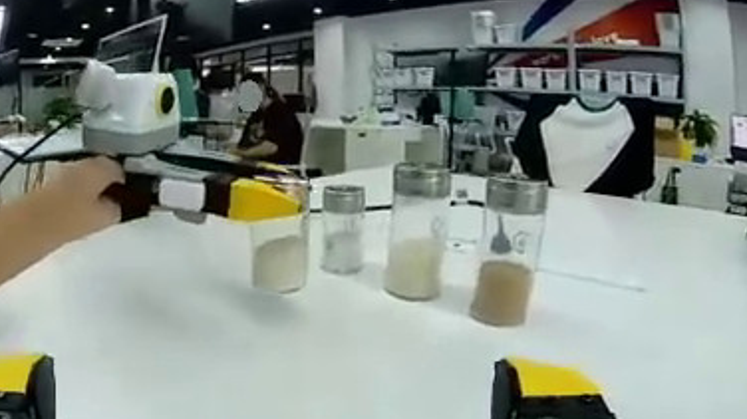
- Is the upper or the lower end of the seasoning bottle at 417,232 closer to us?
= The upper end.
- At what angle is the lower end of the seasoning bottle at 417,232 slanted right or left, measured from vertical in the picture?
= Left by 5°.
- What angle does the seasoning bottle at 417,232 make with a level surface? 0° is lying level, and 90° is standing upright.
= 88°.
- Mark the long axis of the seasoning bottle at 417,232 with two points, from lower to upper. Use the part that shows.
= 410,300 and 422,164
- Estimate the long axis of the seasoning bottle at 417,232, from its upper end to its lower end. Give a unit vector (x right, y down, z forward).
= x=-0.05, y=0.98, z=0.21
